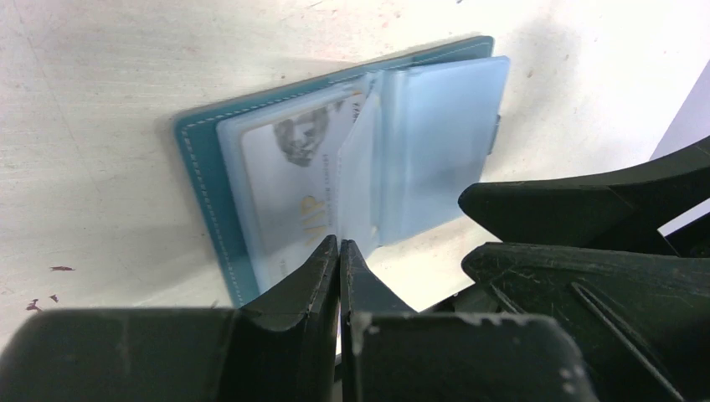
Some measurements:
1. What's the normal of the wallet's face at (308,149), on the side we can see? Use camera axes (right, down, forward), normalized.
[0.54, 0.46, -0.71]
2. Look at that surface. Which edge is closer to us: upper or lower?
upper
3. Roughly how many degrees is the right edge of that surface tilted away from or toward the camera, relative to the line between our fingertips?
away by 33 degrees
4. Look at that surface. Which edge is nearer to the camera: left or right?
left
